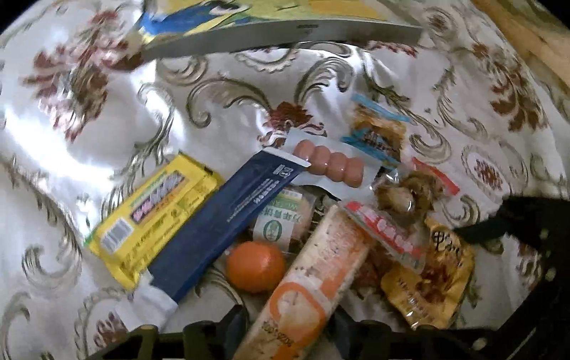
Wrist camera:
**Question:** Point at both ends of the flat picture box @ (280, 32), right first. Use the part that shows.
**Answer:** (421, 41) and (141, 62)

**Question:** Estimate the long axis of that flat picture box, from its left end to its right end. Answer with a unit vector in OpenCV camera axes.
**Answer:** [0.93, -0.25, 0.26]

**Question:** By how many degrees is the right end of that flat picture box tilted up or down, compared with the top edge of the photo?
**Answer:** up by 4 deg

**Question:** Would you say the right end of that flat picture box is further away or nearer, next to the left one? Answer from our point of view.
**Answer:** further away

